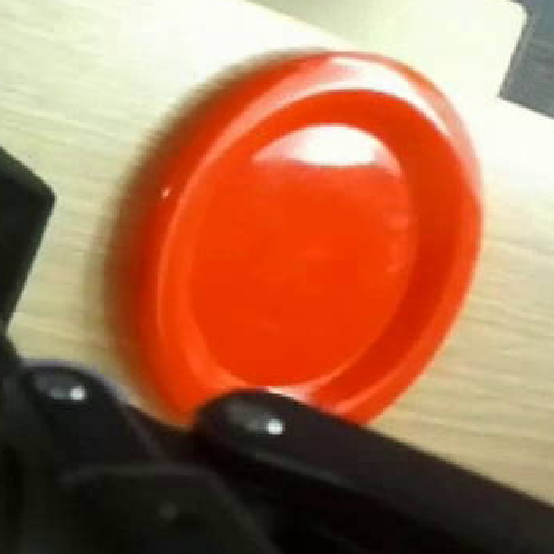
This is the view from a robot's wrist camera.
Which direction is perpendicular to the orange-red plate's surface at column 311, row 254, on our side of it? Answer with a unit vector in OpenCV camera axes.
(0.68, 0.29, -0.68)

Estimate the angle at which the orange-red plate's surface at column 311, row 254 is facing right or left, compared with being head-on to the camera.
46 degrees right

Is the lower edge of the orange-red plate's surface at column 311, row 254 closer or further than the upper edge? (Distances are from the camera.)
further

